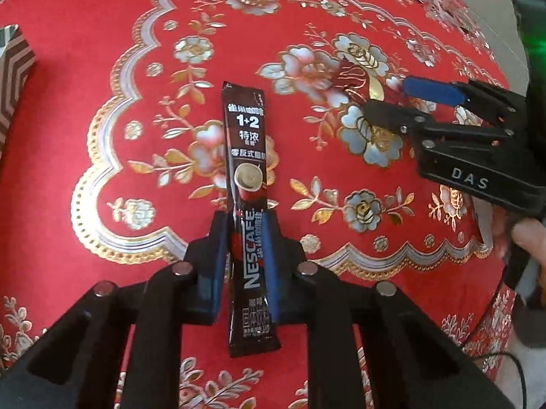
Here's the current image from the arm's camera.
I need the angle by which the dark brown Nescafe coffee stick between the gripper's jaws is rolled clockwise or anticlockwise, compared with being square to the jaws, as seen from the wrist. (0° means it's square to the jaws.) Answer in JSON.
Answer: {"direction": "anticlockwise", "degrees": 1}
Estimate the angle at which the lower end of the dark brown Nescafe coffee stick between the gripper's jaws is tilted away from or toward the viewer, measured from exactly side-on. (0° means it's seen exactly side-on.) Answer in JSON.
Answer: {"direction": "toward", "degrees": 8}
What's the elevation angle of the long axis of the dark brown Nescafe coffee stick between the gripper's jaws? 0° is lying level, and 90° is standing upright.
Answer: 0°
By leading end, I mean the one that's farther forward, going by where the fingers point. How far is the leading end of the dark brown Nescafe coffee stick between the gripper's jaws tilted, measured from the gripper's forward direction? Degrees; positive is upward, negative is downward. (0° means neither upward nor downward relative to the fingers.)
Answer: 54
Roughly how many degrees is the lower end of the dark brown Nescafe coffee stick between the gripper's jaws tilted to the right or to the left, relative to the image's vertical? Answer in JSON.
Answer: {"direction": "right", "degrees": 1}
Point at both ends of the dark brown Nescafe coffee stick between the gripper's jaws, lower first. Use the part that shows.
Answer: <247, 356> and <245, 81>
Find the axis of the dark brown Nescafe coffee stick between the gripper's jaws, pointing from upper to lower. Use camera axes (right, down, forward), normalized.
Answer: (0.04, 0.99, -0.16)
